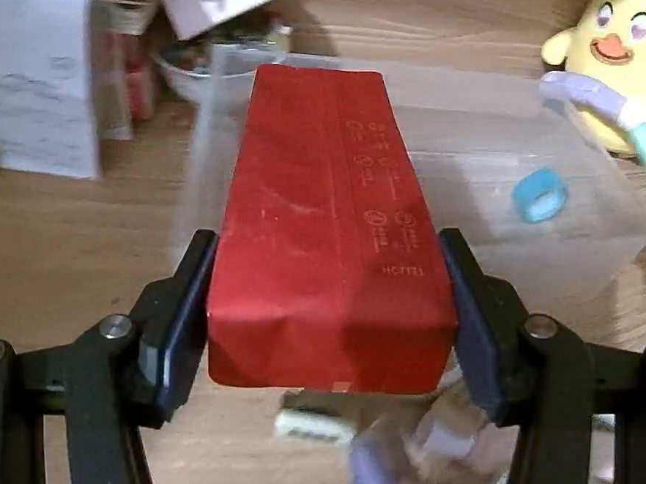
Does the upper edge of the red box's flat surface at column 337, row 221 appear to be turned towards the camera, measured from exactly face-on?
no
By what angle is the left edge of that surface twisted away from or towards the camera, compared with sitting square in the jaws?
6° towards
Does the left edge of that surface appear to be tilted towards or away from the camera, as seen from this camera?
towards
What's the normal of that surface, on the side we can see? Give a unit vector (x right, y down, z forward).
[0.11, -0.69, -0.72]
